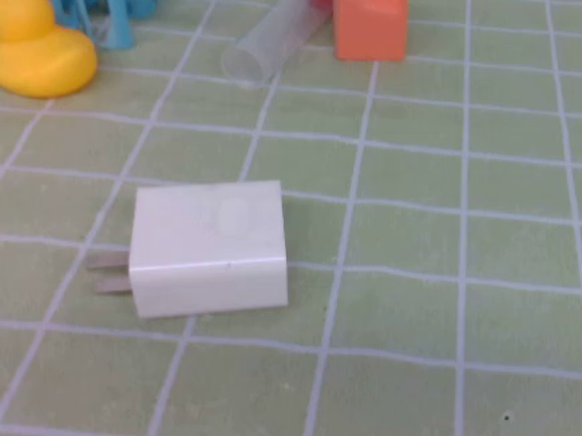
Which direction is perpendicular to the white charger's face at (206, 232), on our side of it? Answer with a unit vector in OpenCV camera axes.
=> x=0.00, y=-0.71, z=-0.71
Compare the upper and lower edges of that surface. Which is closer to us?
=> The lower edge.
